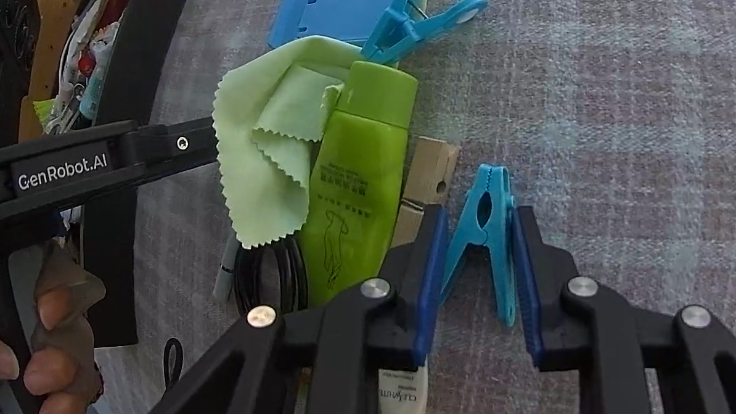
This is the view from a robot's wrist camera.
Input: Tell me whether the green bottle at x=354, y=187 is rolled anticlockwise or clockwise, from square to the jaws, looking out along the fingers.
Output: Clockwise
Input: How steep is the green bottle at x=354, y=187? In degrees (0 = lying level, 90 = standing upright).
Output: 9 degrees
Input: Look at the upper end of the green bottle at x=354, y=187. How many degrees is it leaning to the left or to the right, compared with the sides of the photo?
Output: 13 degrees to the right
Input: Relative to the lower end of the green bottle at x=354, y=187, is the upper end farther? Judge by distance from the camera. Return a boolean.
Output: False
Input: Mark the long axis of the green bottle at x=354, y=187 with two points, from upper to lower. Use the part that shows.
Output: x=386, y=66 and x=329, y=308
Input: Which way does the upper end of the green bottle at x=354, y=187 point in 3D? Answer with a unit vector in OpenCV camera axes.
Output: (0.23, -0.93, -0.29)
